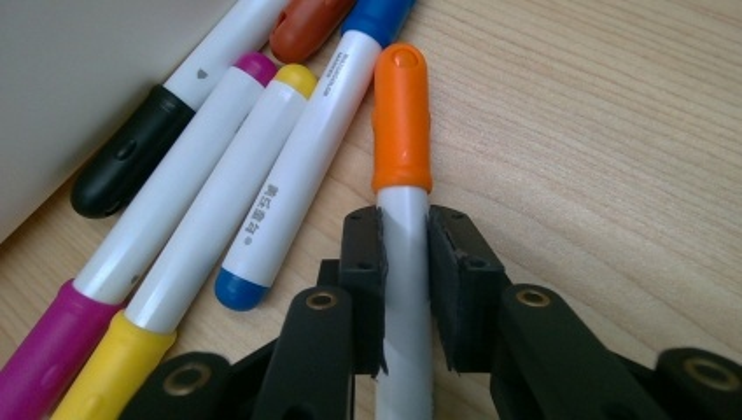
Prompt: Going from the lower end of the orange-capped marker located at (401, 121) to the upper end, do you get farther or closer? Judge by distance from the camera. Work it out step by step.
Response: Ends: upper (399, 44); lower (402, 192)
Axis, lower to upper (right, down, forward): [0.00, -0.98, 0.18]
Result: farther

